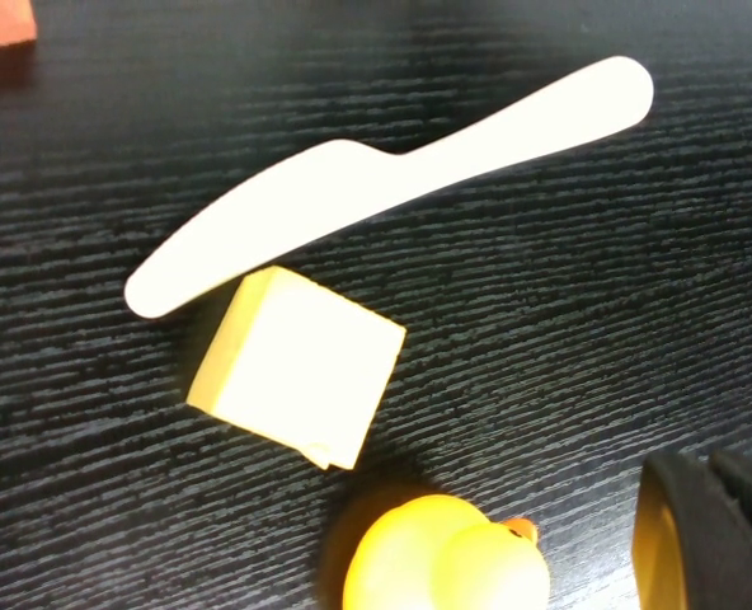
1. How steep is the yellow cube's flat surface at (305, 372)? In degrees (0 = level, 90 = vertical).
0 degrees.
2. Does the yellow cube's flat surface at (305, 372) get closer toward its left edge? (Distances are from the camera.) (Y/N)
Y
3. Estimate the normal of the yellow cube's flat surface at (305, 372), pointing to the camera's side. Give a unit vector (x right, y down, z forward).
x=0.39, y=-0.08, z=-0.92
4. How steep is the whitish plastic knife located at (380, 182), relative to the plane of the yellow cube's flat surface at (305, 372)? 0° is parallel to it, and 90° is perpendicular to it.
0 degrees.
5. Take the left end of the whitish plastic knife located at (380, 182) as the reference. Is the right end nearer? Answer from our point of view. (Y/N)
N
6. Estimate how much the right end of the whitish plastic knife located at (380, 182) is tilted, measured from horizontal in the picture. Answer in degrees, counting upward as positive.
19
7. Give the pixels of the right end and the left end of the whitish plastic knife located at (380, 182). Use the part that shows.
(652, 85) and (114, 274)
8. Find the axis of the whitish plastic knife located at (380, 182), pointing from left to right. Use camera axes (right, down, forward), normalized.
x=0.85, y=-0.36, z=0.39
